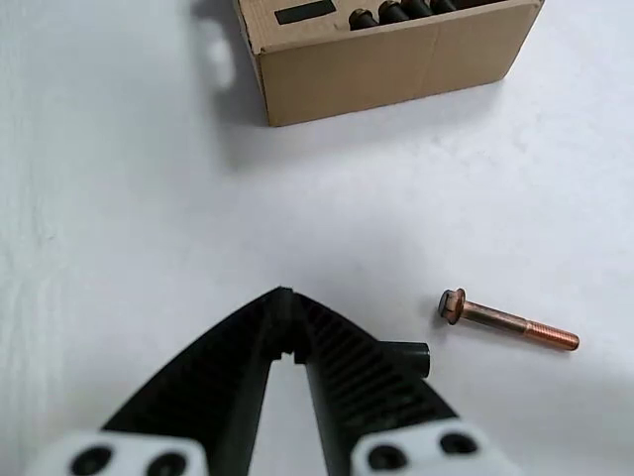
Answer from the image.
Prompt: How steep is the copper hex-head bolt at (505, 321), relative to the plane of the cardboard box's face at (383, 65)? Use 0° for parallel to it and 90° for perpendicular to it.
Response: 29 degrees

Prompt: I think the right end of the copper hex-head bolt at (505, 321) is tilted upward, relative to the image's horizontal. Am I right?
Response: Nope

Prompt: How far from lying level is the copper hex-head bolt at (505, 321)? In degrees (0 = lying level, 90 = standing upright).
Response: 7 degrees

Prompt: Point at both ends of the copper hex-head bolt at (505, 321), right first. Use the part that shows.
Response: (579, 344) and (439, 302)

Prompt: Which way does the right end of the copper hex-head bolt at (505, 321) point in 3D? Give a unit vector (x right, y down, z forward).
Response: x=0.96, y=0.29, z=-0.03

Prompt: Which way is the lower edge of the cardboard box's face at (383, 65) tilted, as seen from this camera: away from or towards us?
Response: Away

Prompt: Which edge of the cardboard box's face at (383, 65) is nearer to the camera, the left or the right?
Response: Left

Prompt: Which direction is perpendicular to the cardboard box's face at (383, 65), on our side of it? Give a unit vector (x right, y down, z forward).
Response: x=0.24, y=0.87, z=-0.44

